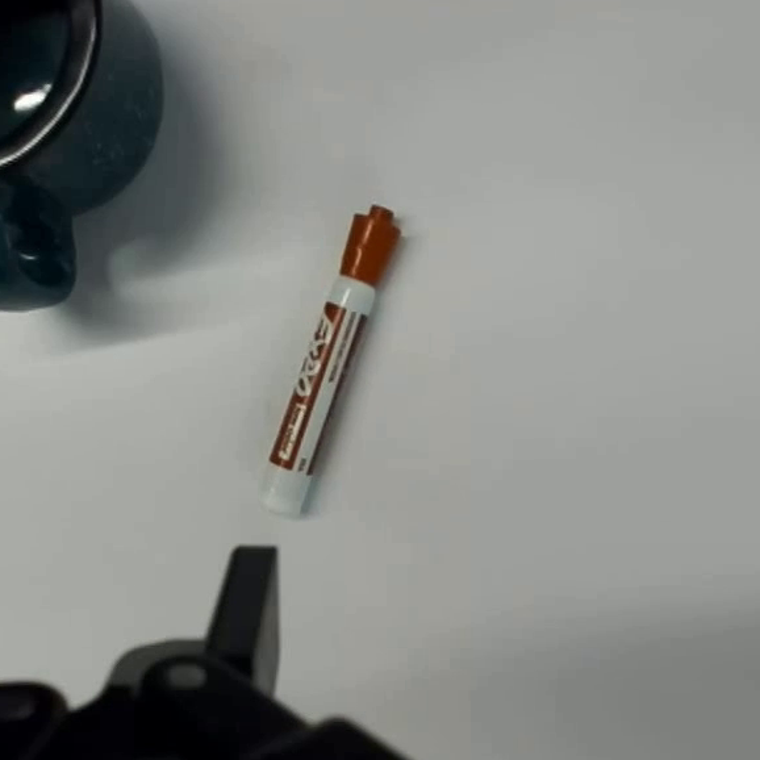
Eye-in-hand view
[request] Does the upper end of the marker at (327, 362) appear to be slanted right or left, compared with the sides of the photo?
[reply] Right
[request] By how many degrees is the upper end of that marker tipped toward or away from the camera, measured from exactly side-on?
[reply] Toward by 3 deg
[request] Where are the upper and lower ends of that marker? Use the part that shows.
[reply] (385, 208) and (271, 510)
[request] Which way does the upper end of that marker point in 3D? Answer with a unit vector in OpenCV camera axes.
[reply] x=0.36, y=-0.93, z=-0.04
